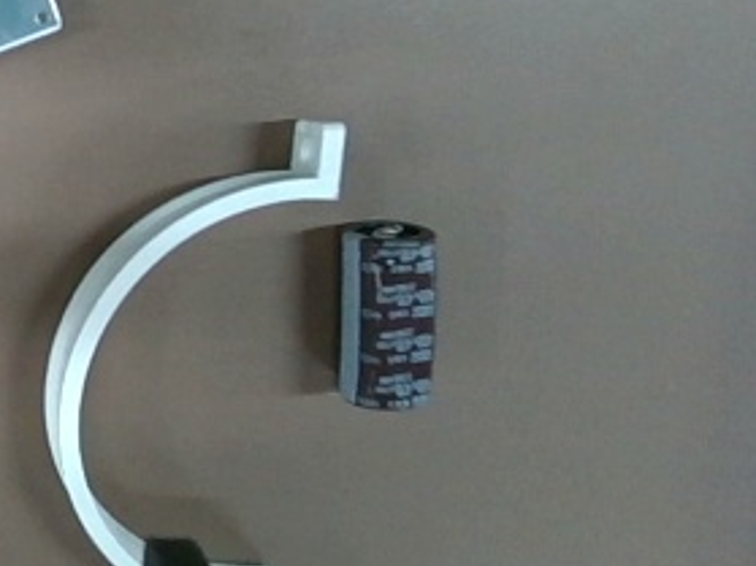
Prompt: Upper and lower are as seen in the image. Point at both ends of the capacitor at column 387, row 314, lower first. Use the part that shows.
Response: column 382, row 409 and column 391, row 220

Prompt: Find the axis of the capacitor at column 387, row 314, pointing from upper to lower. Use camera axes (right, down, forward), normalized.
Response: (-0.05, 0.96, 0.28)

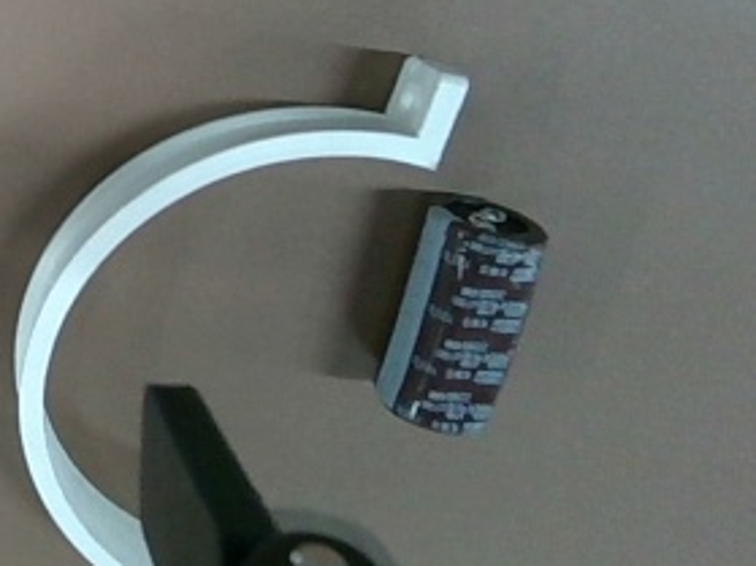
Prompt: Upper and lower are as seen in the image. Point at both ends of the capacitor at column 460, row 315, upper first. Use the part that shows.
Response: column 498, row 205 and column 422, row 426

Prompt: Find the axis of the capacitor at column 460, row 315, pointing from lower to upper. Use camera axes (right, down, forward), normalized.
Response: (0.29, -0.87, -0.39)

